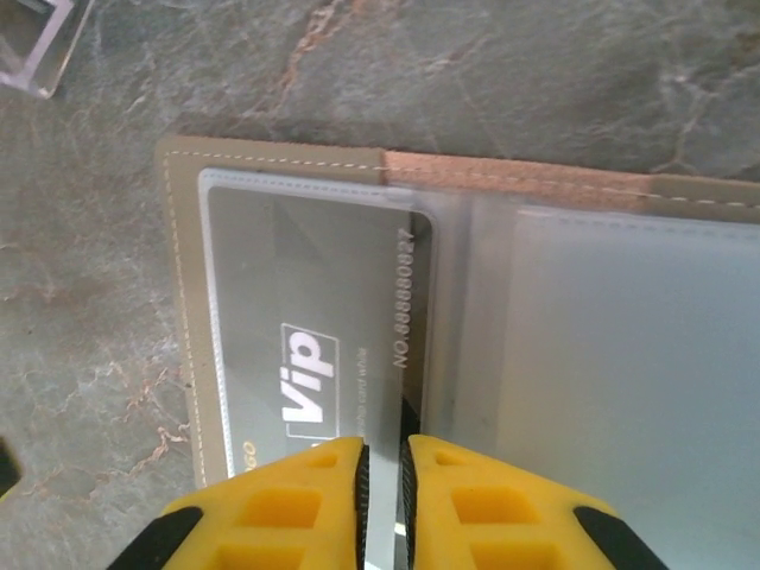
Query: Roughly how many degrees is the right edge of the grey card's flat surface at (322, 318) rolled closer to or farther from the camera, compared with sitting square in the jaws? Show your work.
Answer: Normal (right, down, forward): x=-0.48, y=0.23, z=-0.84
Line between the fingertips: x=1.00, y=0.00, z=-0.01
Result: 28 deg closer to the camera
